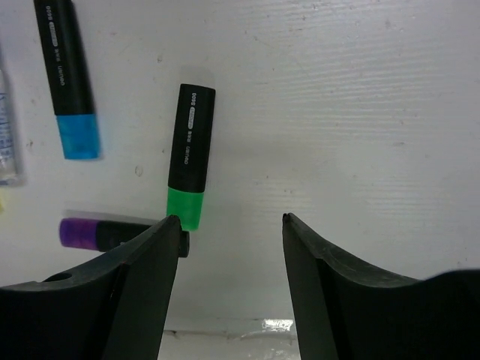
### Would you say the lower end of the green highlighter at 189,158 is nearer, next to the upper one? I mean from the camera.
no

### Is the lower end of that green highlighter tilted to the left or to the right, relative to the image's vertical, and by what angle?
to the left by 6°

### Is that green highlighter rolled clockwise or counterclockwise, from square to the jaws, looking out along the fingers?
clockwise

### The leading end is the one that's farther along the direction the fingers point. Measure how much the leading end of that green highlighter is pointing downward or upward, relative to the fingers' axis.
upward by 58°

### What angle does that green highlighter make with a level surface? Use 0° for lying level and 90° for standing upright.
3°

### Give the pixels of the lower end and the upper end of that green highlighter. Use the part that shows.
182,230 and 197,85

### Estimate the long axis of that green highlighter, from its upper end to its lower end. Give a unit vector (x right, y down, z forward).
[-0.15, 0.94, 0.29]

